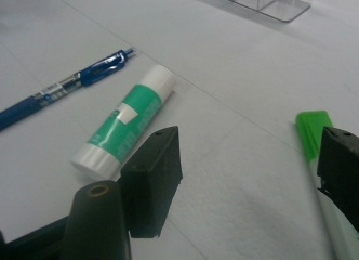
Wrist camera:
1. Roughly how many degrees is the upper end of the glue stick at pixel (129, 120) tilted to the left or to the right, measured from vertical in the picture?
37 degrees to the right.
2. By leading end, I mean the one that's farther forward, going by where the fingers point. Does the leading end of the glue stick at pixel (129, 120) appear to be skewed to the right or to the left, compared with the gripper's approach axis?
To the right.
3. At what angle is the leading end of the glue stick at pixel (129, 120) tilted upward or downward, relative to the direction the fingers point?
37 degrees upward.
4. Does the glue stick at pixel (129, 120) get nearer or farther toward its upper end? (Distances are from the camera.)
Farther.
